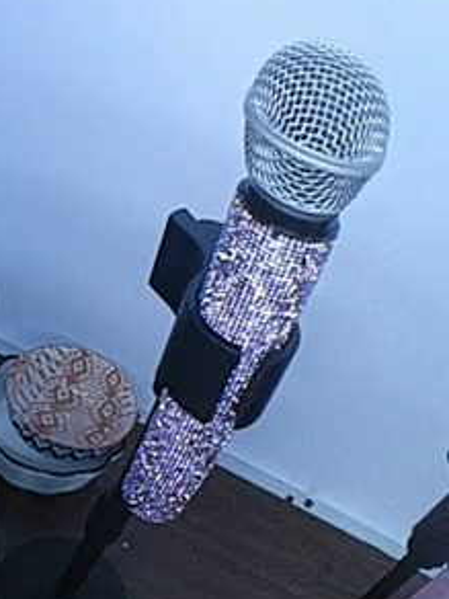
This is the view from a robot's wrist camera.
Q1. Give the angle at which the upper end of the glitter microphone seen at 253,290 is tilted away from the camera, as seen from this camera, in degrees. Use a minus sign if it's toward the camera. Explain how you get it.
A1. Ends: upper 339,49; lower 136,516
Axis, lower to upper (right, down, forward): [0.33, -0.74, -0.59]
Result: -40

